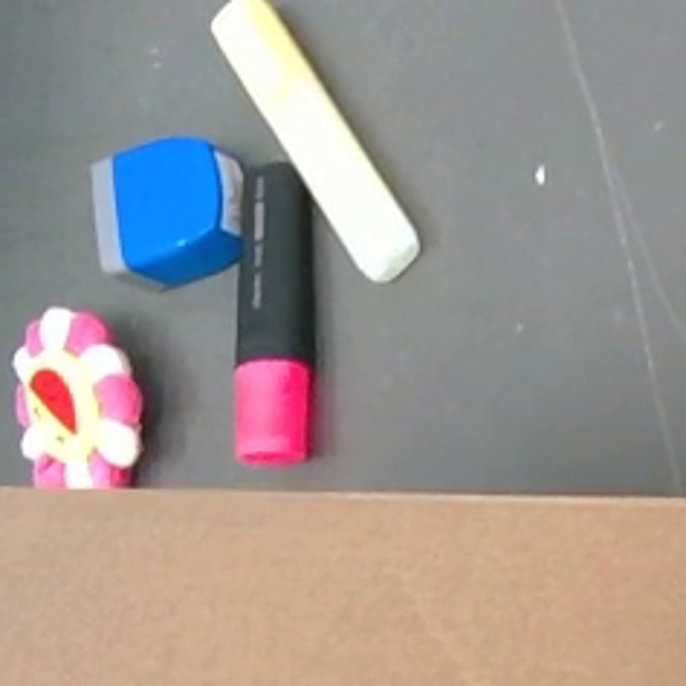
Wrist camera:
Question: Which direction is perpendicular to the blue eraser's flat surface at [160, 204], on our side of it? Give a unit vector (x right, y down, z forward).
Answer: (-0.62, -0.27, -0.74)

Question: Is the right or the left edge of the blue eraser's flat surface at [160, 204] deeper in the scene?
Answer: Left

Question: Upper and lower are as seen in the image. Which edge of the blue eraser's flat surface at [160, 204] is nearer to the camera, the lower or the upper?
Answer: Lower

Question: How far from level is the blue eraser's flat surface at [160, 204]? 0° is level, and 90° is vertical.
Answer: 4 deg

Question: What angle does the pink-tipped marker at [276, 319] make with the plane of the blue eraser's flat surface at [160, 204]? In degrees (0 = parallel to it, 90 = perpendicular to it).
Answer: 3 deg

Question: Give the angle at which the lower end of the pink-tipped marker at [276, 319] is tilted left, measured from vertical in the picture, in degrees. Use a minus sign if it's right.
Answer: 1

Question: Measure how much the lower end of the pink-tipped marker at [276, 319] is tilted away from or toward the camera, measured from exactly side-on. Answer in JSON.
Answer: {"direction": "toward", "degrees": 22}

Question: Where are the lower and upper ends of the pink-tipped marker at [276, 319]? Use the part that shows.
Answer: [272, 467] and [279, 162]

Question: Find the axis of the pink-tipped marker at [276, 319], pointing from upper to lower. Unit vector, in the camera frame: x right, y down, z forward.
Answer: (-0.07, 0.93, -0.35)

